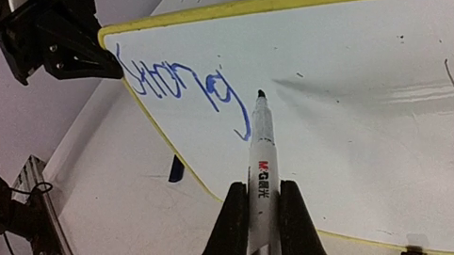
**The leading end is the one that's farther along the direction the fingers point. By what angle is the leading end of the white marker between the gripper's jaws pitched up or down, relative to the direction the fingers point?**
6° down

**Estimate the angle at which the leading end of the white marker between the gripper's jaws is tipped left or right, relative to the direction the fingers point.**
1° left

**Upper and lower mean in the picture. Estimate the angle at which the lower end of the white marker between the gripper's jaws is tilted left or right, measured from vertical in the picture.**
1° right

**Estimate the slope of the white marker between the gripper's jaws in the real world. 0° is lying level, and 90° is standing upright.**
20°

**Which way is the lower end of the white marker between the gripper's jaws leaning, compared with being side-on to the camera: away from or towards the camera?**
towards the camera

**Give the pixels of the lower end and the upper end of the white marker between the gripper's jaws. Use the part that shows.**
(264, 254) and (262, 90)

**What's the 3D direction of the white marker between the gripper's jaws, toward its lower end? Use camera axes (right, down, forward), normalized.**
x=-0.09, y=0.62, z=-0.78

